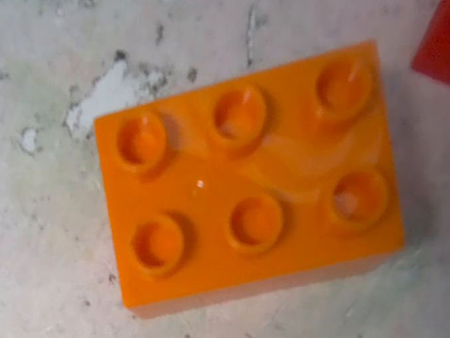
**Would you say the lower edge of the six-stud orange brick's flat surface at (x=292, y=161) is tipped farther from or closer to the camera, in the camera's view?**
Closer to the camera.

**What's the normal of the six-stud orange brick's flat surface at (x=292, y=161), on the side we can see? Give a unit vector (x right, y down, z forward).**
(0.03, -0.35, -0.94)

